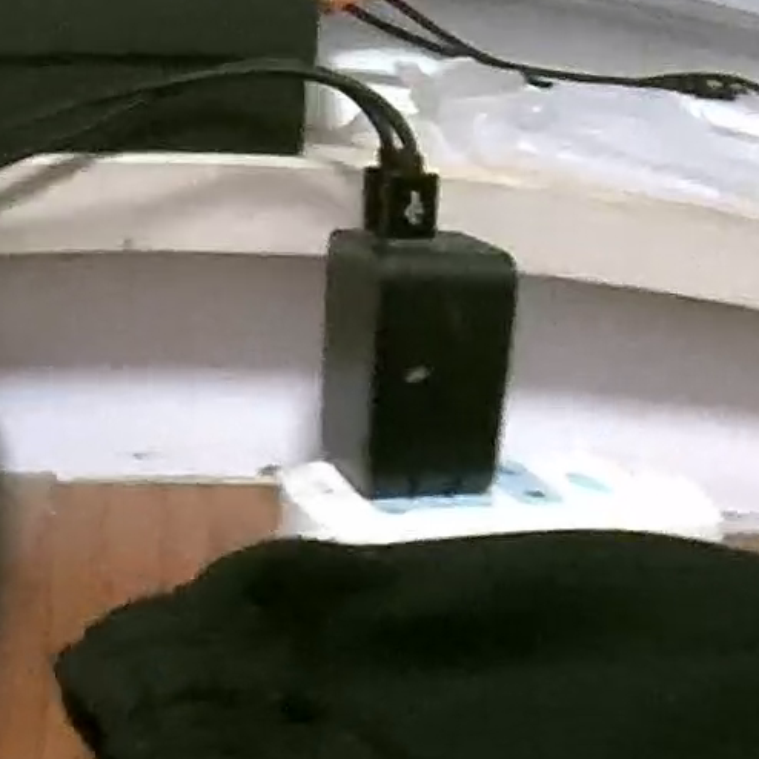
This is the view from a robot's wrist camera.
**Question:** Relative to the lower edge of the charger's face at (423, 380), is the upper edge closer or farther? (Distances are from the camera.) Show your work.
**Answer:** Normal (right, down, forward): x=0.29, y=0.29, z=-0.91
Result: closer

